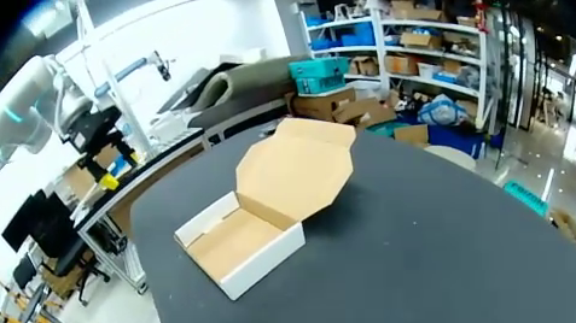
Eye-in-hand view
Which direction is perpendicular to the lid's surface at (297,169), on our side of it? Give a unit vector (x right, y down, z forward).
[-0.58, -0.54, -0.61]
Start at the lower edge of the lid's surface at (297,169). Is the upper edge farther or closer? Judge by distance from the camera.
Farther
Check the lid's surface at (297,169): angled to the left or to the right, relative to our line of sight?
To the left
